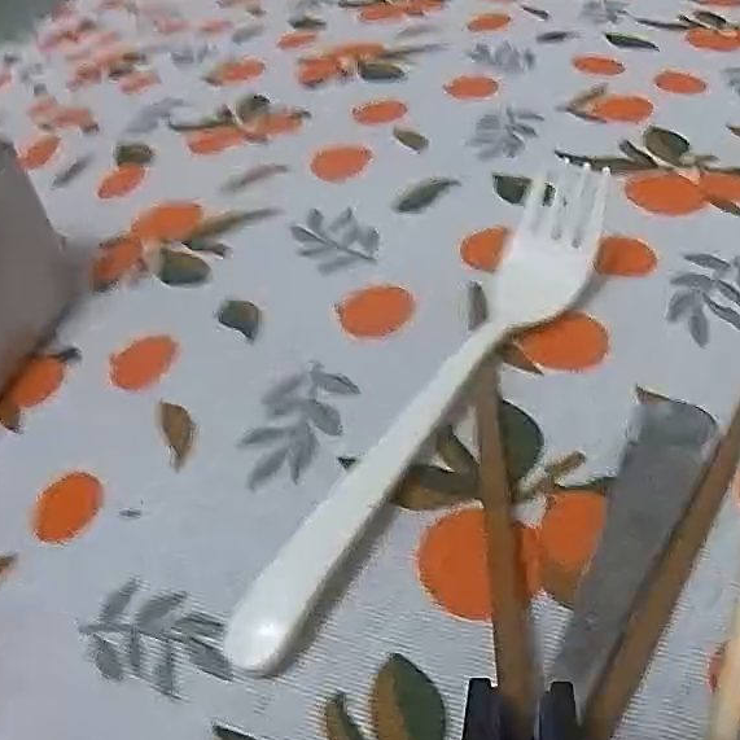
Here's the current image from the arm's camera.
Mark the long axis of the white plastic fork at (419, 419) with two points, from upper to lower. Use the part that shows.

(616, 183) and (232, 665)

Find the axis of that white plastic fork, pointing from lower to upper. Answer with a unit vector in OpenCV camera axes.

[0.58, -0.66, 0.48]

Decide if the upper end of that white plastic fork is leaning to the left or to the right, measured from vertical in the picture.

To the right.

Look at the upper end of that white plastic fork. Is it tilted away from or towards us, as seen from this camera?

Away from us.

